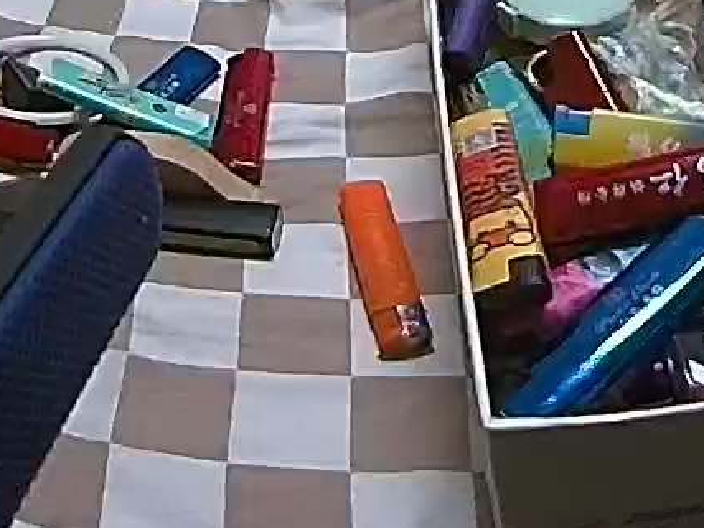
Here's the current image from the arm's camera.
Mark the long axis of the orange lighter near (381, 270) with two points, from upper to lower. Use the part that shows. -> (355, 181) and (409, 359)
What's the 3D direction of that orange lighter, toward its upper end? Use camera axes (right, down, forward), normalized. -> [-0.19, -0.74, 0.64]
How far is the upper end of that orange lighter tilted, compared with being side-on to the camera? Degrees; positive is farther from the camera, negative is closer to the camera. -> 40
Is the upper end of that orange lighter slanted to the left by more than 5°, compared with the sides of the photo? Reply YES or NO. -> YES
